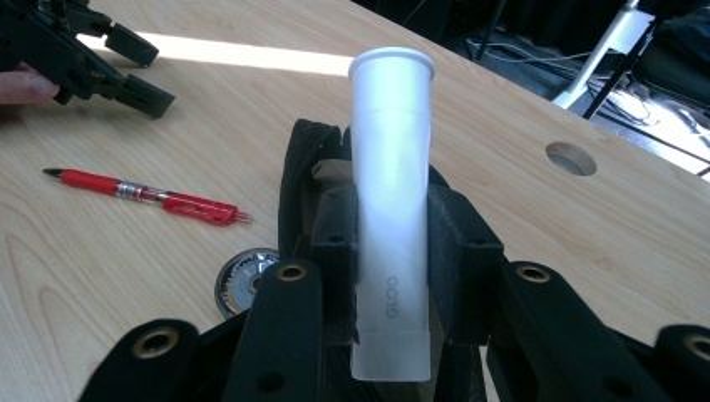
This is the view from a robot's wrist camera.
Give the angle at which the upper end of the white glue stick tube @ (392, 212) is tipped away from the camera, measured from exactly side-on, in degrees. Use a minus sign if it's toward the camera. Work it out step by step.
Ends: upper (392, 47); lower (392, 382)
Axis, lower to upper (right, down, forward): x=0.02, y=-0.99, z=0.17
Result: 9
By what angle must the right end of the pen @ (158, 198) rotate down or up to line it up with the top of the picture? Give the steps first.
Ends: right (248, 220); left (44, 170)
Result: Turn it up by 14 degrees
